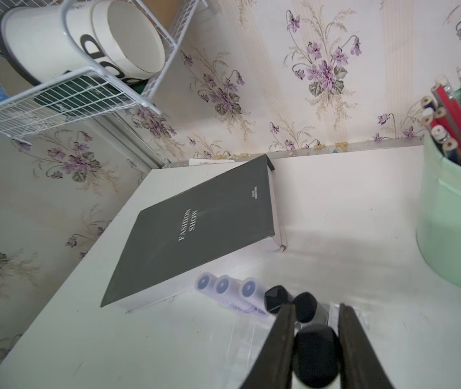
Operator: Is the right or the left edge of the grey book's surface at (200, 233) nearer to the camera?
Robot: The right edge
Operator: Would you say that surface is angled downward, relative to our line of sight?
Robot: Nope
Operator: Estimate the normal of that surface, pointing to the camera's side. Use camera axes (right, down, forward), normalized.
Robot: [-0.55, -0.61, -0.58]
